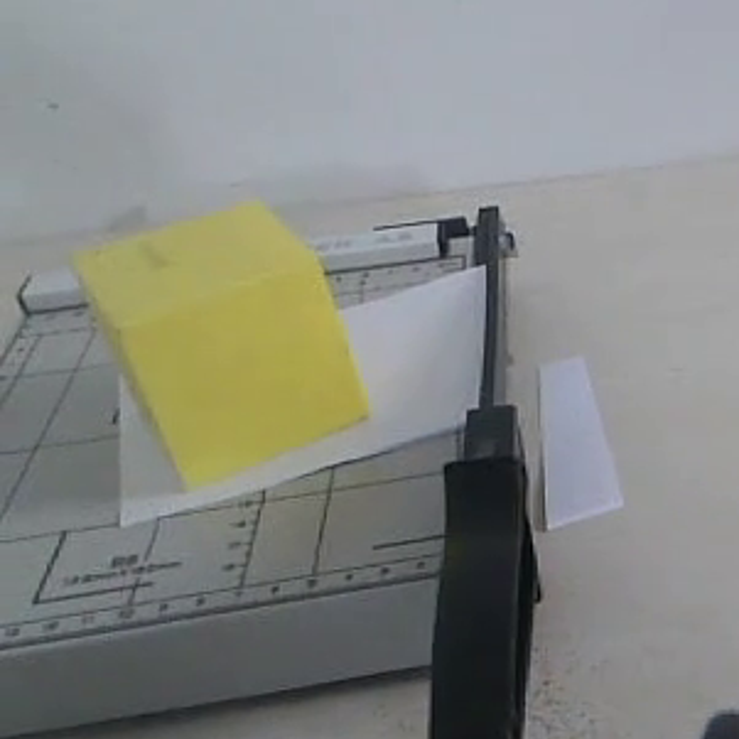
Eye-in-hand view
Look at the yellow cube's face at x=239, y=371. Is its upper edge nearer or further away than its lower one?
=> Nearer
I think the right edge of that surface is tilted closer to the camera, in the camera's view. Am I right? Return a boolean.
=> False
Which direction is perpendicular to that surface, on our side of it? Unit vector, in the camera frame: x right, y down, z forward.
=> (0.36, 0.40, -0.84)
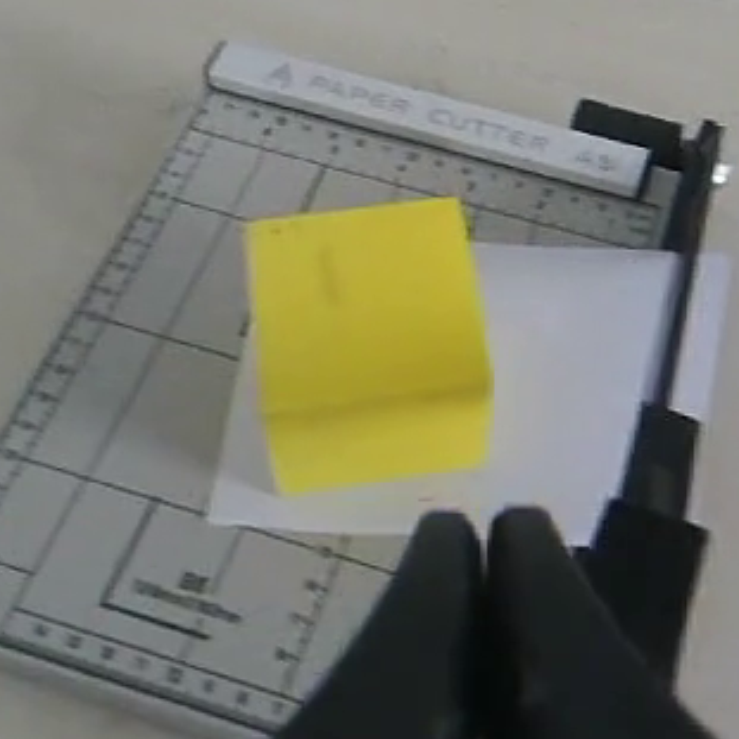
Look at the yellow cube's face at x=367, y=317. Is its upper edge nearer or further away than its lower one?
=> Further away
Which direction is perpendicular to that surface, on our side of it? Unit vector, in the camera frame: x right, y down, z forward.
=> (-0.06, -0.46, -0.89)
